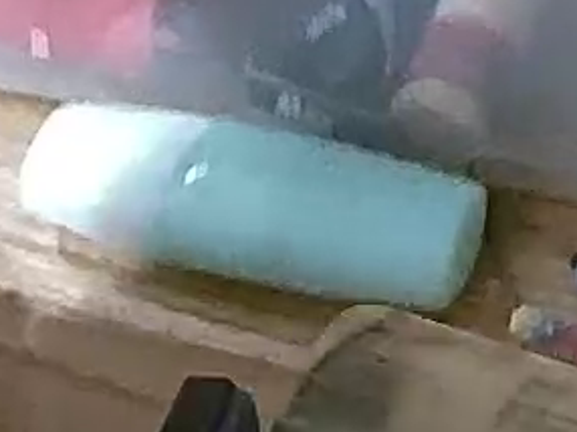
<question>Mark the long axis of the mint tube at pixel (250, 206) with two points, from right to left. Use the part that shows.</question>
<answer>(480, 255) and (21, 153)</answer>
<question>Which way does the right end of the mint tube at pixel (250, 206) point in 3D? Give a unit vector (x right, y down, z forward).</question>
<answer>x=0.89, y=0.19, z=-0.41</answer>
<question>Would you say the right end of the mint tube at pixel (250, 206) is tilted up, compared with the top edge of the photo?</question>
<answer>Nope</answer>
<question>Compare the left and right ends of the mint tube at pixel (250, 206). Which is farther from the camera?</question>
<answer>Left</answer>
